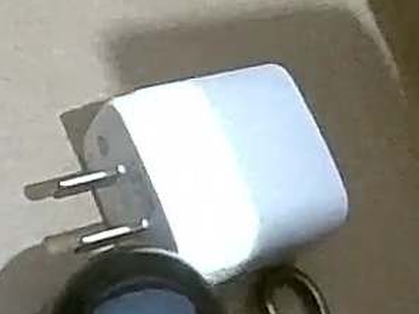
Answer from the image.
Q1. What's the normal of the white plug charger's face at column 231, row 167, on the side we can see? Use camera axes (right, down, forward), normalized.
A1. x=0.42, y=-0.45, z=-0.79

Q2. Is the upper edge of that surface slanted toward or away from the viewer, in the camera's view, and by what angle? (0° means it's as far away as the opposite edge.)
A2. 29° away from the viewer.

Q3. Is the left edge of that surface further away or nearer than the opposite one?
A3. Nearer.

